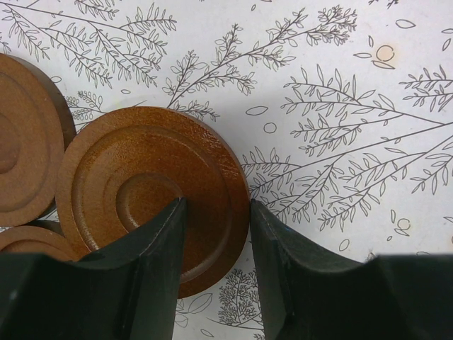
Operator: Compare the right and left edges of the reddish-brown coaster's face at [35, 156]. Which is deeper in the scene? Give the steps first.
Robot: Normal (right, down, forward): [-0.28, 0.11, -0.95]
Result: The left edge.
